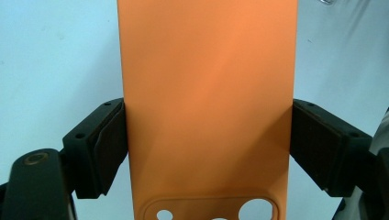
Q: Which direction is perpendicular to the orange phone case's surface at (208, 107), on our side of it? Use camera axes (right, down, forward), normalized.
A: (0.01, 0.14, -0.99)
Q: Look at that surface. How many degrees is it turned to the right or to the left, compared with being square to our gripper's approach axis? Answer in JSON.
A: {"direction": "none", "degrees": 0}
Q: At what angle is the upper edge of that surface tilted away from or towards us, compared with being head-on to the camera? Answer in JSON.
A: {"direction": "towards", "degrees": 8}
